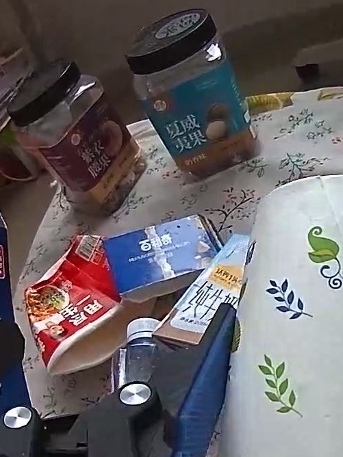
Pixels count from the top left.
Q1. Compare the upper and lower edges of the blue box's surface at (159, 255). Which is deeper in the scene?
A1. The upper edge

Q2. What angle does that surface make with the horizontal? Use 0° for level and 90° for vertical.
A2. 27°

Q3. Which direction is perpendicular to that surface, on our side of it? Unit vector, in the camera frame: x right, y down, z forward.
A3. x=0.00, y=-0.63, z=-0.77

